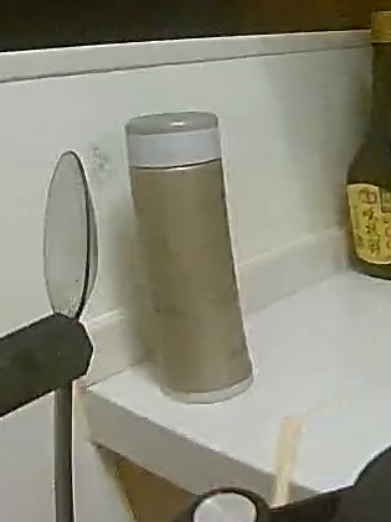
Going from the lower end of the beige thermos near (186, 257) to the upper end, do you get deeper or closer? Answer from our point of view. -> Closer
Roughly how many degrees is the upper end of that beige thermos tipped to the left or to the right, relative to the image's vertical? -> 7 deg left
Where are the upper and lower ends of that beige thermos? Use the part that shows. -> (174, 112) and (208, 402)
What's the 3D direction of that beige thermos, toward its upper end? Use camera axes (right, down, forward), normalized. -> (-0.09, -0.96, -0.27)
